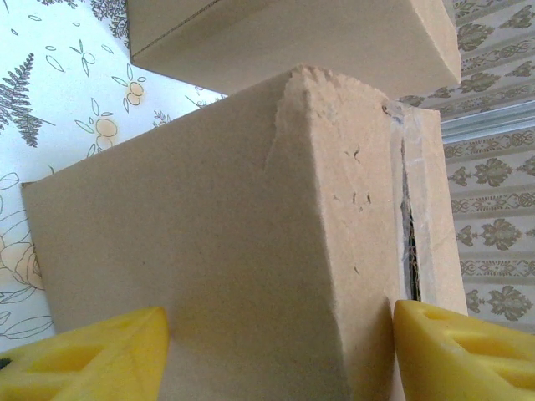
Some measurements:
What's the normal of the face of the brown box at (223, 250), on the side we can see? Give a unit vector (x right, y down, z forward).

x=-0.57, y=0.11, z=-0.81

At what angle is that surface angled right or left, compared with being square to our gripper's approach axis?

35° left

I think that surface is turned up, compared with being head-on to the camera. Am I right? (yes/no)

No

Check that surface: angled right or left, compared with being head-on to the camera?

Left

